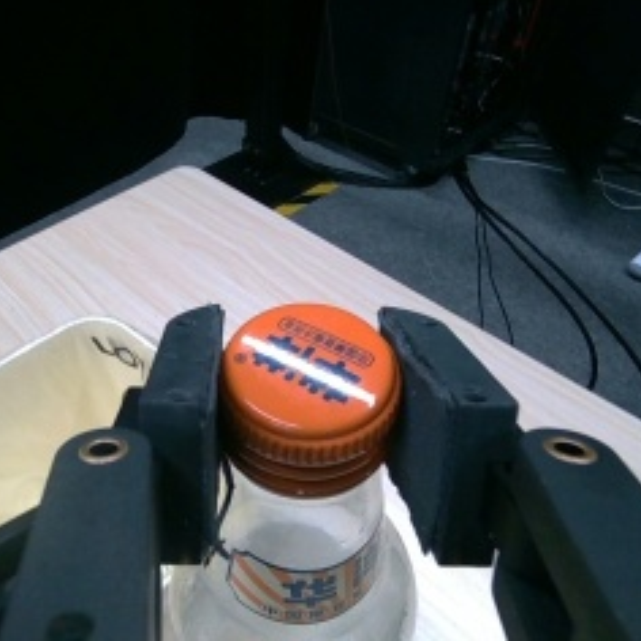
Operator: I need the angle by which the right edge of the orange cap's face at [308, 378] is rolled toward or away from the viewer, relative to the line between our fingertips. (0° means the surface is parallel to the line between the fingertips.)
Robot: 0°
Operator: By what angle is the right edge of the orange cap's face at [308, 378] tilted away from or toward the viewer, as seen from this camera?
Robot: away from the viewer by 6°
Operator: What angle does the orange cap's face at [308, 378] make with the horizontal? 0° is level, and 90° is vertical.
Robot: 2°
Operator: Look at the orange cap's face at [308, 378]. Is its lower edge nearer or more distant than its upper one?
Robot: nearer
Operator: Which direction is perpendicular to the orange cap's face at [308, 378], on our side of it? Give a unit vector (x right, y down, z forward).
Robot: [0.09, -0.72, -0.69]
